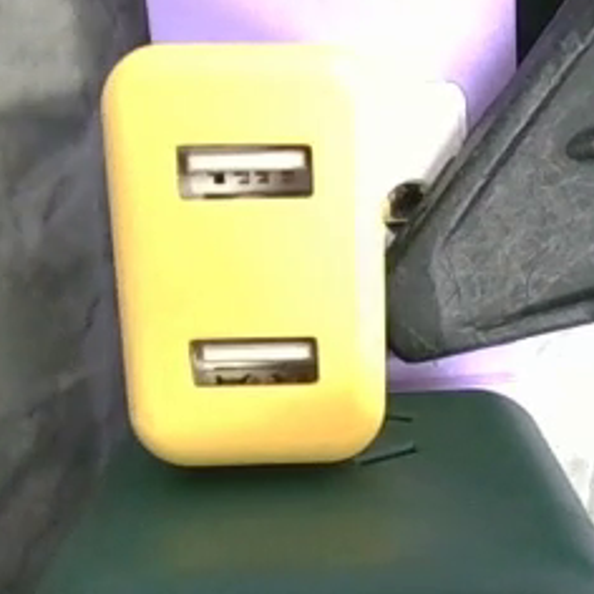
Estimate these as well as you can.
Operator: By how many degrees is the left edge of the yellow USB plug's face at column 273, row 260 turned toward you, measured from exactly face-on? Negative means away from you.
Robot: 1
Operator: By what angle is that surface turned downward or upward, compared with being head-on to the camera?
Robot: downward by 7°
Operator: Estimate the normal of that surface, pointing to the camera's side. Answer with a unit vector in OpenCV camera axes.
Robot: [0.05, 0.16, -0.99]
